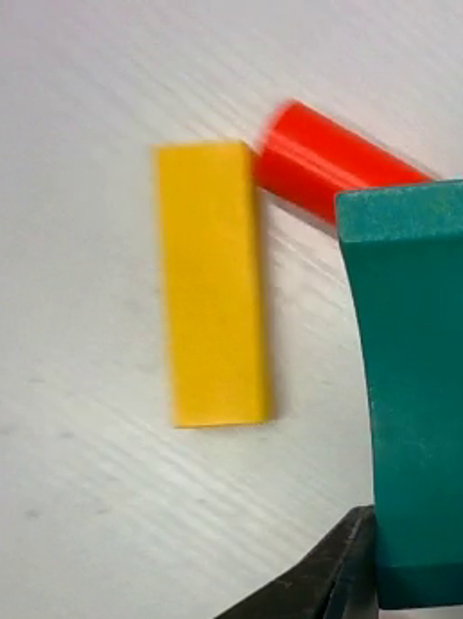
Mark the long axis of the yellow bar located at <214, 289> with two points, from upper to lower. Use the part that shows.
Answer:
<196, 142> and <232, 425>
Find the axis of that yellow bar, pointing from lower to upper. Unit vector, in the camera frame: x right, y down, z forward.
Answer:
[-0.10, -0.99, 0.12]
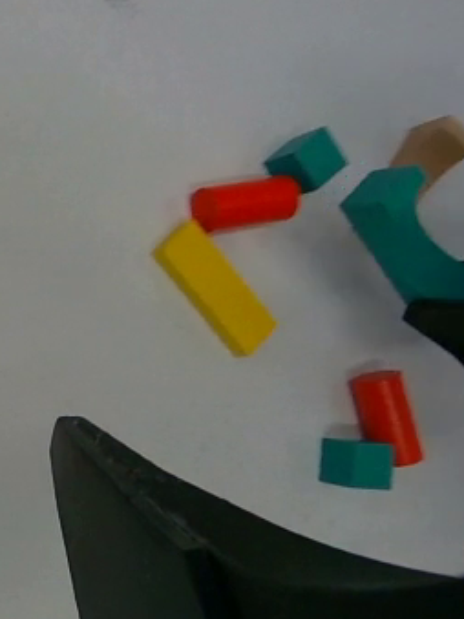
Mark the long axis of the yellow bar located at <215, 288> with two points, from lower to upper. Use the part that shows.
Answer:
<260, 346> and <171, 232>
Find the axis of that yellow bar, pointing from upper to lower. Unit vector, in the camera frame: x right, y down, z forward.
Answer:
[0.55, 0.76, 0.34]
